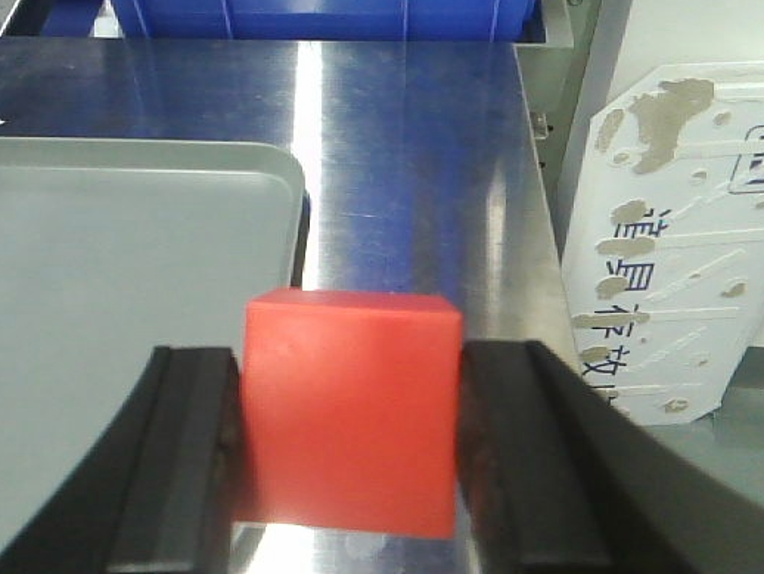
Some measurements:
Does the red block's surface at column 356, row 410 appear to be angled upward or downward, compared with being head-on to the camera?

Downward.

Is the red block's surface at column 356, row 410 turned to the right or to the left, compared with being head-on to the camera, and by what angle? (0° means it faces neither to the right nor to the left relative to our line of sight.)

2 degrees to the left.

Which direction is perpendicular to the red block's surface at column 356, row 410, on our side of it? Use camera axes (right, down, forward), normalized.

[-0.01, 0.13, -0.99]

